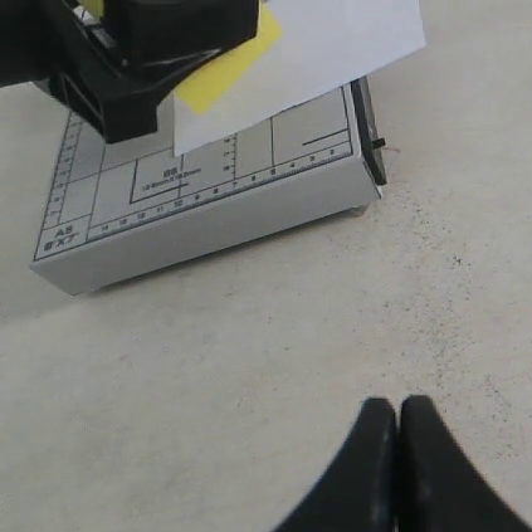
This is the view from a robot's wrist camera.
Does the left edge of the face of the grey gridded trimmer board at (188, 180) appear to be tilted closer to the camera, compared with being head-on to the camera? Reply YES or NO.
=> NO
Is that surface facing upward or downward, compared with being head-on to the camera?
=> Upward
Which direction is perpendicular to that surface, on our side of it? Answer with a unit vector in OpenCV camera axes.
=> (-0.45, -0.54, -0.71)
